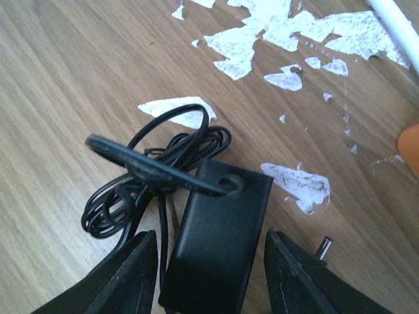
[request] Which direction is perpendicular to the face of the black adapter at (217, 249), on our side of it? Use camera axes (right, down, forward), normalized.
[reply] x=-0.03, y=-0.17, z=-0.99
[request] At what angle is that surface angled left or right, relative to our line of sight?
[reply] 0°
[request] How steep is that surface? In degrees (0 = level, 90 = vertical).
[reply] 1°
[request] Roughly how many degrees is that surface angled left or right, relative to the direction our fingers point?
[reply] 1° left
